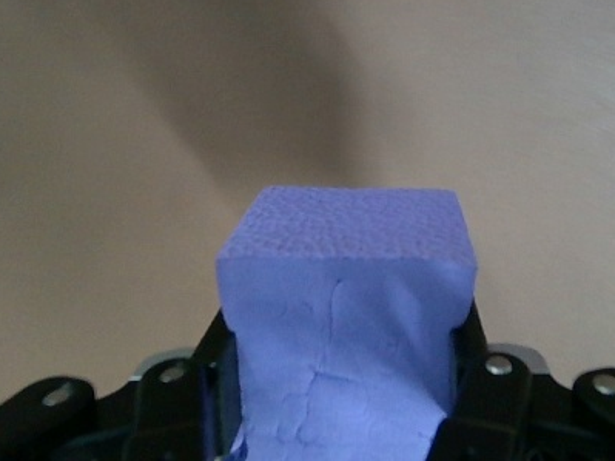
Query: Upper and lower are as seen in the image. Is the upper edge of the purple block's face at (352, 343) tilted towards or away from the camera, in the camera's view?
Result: towards
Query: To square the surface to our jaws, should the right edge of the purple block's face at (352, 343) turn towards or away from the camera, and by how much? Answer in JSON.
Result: {"turn": "none", "degrees": 0}
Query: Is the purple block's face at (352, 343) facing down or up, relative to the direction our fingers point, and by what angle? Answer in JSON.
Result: {"direction": "down", "degrees": 2}
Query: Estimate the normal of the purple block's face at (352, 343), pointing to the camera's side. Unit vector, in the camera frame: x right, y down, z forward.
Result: x=-0.12, y=0.36, z=-0.93
